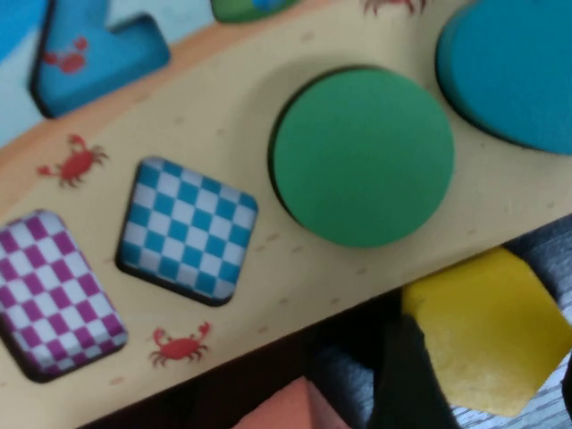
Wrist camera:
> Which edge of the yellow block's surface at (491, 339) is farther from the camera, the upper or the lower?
Lower.
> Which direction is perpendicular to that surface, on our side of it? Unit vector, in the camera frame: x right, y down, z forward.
(-0.01, 0.13, -0.99)
